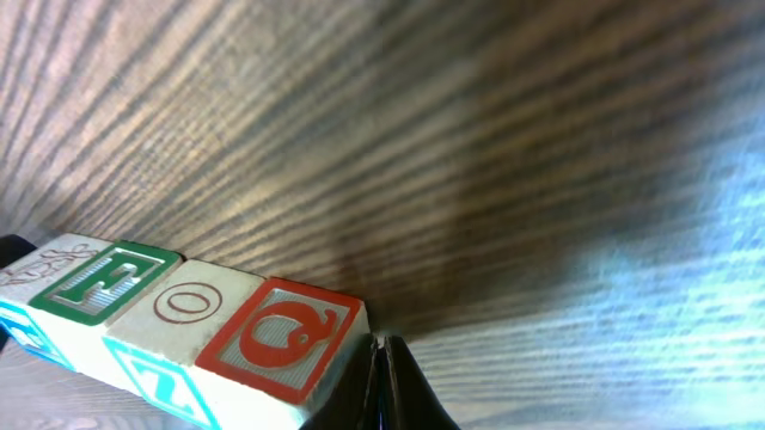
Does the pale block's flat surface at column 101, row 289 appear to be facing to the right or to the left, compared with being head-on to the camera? left
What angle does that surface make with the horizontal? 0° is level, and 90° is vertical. 88 degrees
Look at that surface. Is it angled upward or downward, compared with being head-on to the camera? up
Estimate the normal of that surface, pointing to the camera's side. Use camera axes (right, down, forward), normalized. x=-0.11, y=-0.82, z=-0.56
